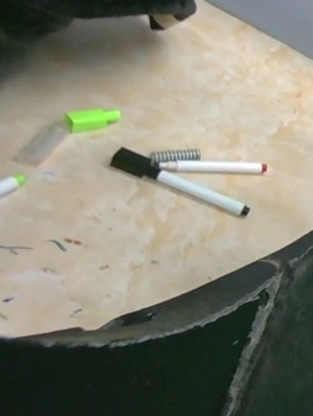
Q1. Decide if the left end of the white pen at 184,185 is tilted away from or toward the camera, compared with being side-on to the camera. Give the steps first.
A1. Ends: left 113,155; right 248,212
Axis, right to left (right, down, forward): [-0.88, -0.45, 0.19]
Result: away from the camera

